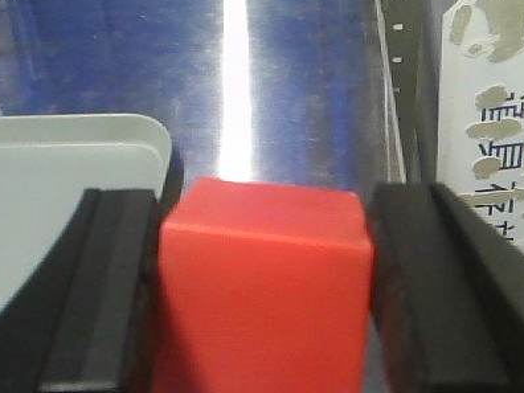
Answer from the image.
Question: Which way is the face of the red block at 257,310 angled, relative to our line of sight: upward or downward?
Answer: Down

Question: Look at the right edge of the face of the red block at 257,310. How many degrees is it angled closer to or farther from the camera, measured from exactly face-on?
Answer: 3 degrees closer

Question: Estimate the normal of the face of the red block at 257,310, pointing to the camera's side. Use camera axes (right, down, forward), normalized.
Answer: [-0.04, 0.38, -0.93]

